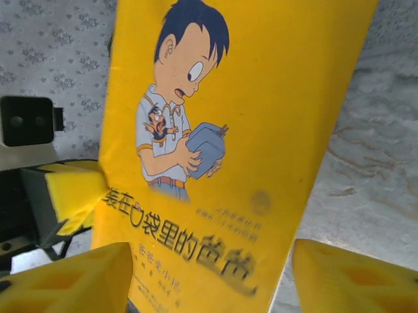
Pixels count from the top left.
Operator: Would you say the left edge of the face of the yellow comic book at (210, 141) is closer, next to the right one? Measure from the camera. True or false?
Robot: false
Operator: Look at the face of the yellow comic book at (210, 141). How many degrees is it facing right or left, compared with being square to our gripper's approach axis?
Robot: 39° left
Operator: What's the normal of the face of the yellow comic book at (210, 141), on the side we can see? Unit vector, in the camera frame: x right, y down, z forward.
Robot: (-0.60, 0.03, -0.80)
